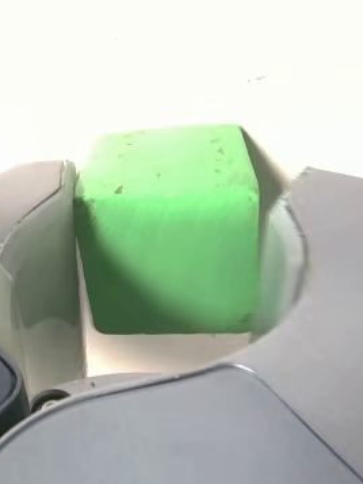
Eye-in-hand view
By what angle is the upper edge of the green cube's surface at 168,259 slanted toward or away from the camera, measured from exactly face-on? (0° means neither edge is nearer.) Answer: 29 degrees toward
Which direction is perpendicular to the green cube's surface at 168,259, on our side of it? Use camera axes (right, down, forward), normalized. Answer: [0.04, 0.46, -0.89]
